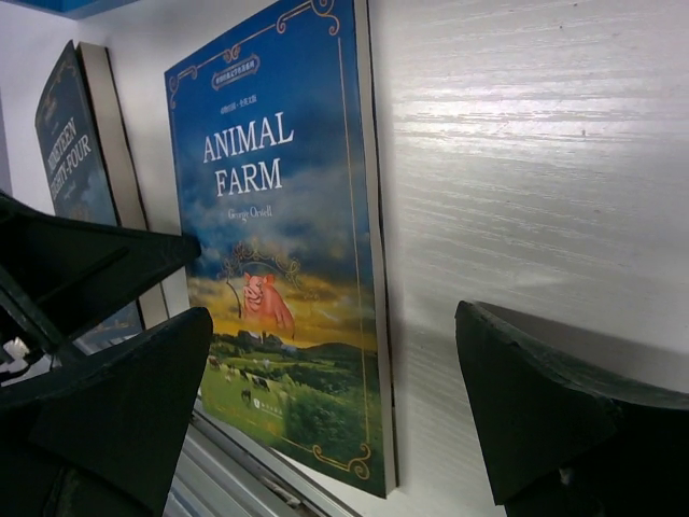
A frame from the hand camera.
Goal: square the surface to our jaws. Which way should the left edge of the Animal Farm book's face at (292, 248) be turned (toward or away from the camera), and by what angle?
turn it 39° toward the camera
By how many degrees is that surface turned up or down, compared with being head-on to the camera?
11° down
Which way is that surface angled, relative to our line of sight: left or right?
left
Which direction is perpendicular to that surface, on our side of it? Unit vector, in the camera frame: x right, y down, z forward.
x=-0.64, y=0.15, z=-0.76
